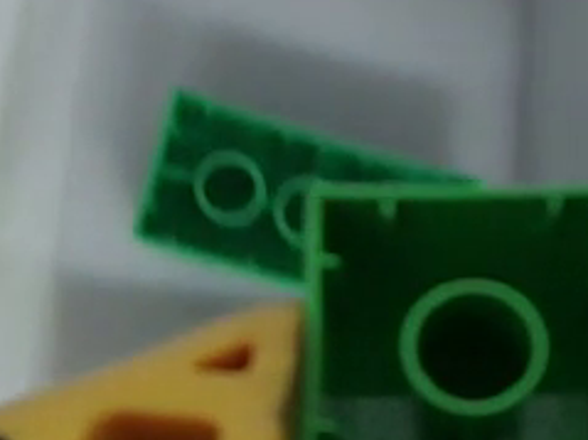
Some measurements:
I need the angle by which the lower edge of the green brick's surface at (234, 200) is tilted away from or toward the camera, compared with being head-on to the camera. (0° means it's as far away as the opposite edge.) away from the camera by 1 degree
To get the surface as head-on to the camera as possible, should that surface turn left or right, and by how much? turn it left by 3 degrees
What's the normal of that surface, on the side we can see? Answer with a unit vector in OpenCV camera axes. x=0.10, y=0.04, z=-0.99
